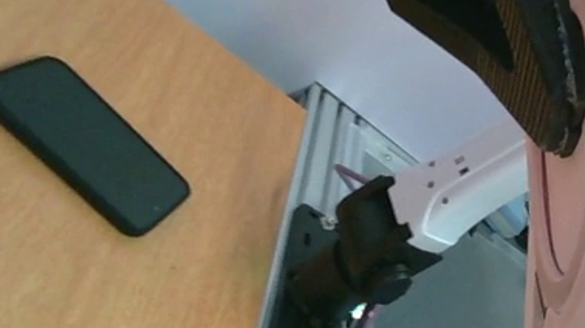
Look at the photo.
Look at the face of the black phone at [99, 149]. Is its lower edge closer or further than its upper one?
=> Closer
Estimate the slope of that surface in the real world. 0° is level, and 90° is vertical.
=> 1 degree
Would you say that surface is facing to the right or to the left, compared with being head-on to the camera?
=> Right
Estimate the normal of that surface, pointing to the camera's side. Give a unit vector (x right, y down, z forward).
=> (0.63, -0.51, -0.59)
